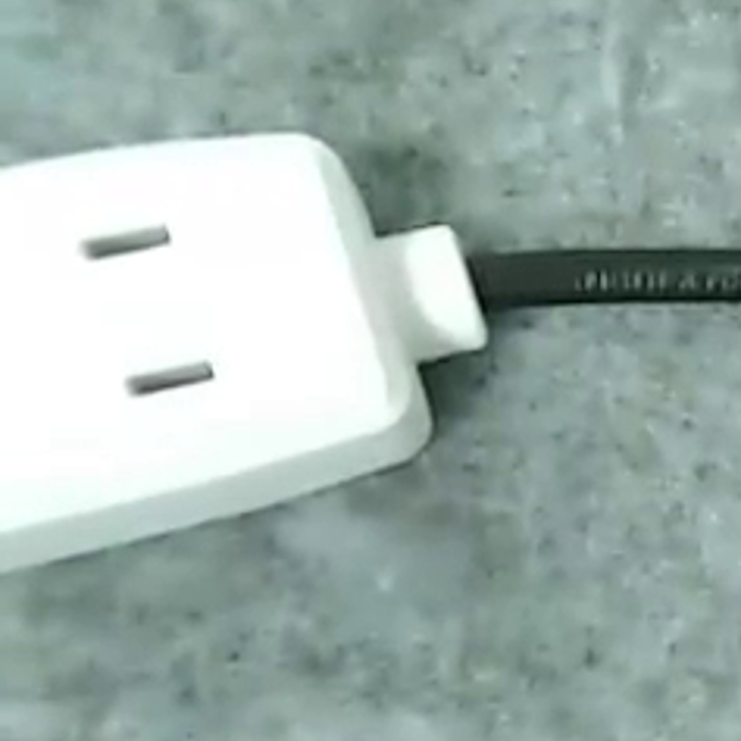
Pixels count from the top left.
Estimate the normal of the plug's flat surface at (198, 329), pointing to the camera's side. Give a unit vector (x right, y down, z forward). x=-0.10, y=-0.20, z=-0.98
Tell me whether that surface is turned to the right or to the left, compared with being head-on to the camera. to the left
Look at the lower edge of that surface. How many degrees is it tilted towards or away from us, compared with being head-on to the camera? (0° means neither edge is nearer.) towards us by 13°
